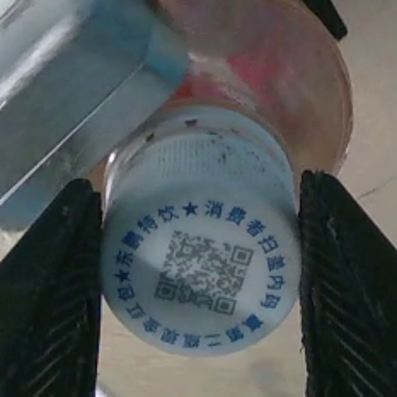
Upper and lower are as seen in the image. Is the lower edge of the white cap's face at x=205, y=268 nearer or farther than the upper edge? Farther
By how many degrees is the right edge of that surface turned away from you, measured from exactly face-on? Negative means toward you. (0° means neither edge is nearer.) 5
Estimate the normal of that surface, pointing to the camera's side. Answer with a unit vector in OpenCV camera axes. [0.06, 0.48, -0.87]
